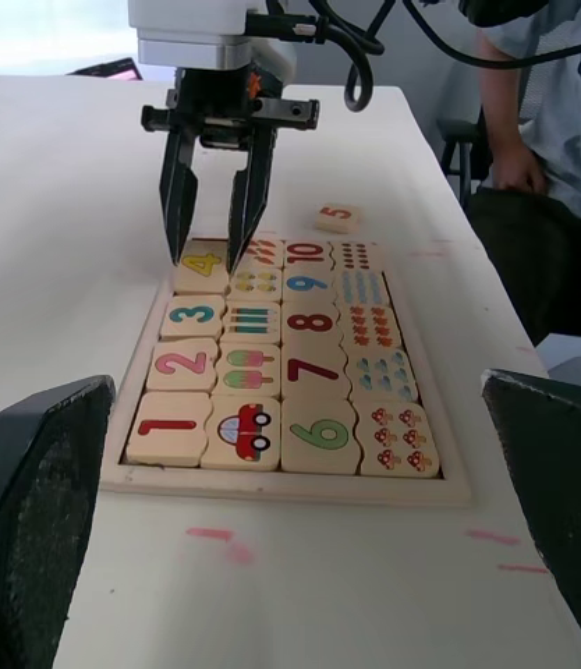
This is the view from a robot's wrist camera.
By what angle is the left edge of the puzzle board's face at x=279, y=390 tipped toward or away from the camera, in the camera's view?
4 degrees toward

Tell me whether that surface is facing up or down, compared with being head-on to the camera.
up

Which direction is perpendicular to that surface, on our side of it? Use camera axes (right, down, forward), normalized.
[0.05, -0.82, -0.57]

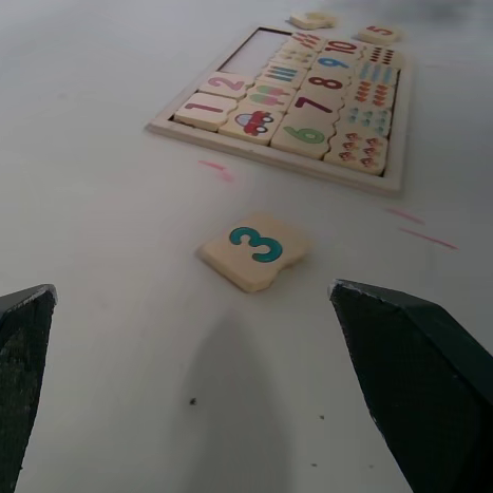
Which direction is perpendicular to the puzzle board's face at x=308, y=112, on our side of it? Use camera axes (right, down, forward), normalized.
[0.19, -0.70, -0.69]

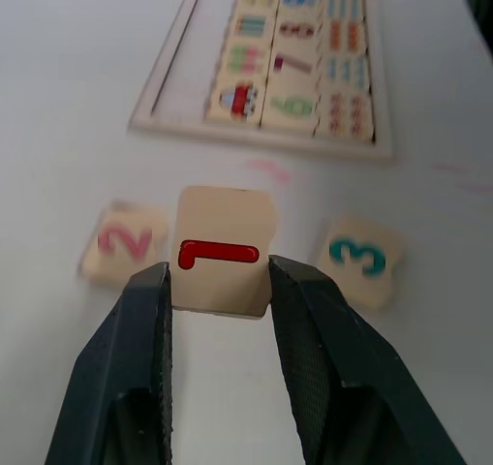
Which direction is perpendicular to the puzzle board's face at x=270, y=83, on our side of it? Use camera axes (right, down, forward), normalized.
[0.09, -0.53, -0.84]

